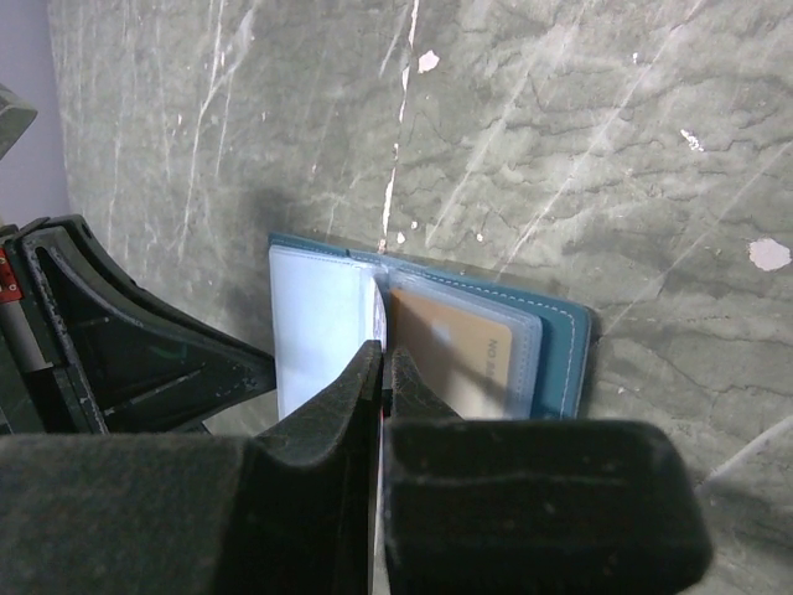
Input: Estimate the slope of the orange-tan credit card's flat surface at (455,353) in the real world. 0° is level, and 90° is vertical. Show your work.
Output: Normal (right, down, forward): [-0.73, 0.15, -0.67]
Up: [-0.71, 0.17, -0.68]
Result: 2 degrees
